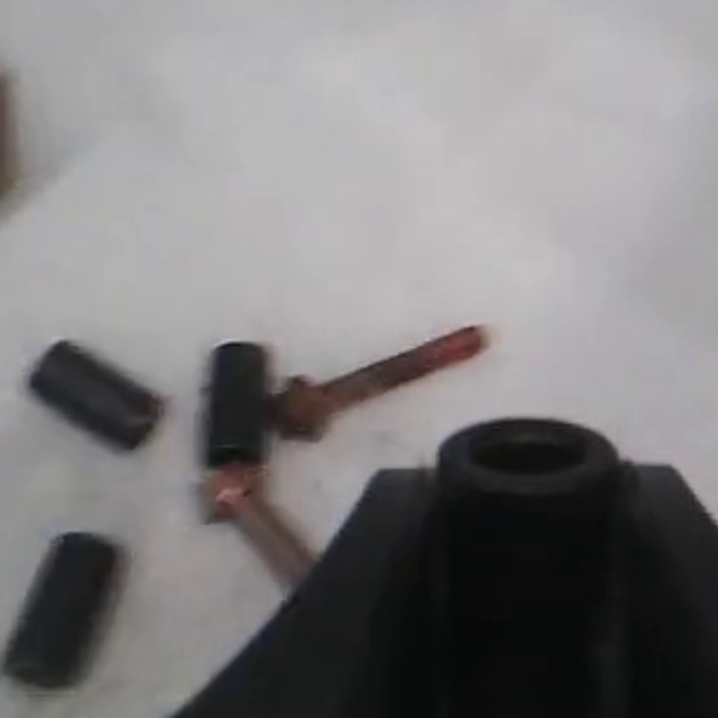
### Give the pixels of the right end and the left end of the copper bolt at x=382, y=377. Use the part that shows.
x=487, y=336 and x=274, y=420

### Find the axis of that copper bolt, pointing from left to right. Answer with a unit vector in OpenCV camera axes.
x=0.82, y=-0.31, z=0.49

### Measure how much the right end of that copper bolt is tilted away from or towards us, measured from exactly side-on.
Away by 30 degrees.

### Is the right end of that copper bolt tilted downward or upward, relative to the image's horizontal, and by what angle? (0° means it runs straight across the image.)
Up by 22 degrees.

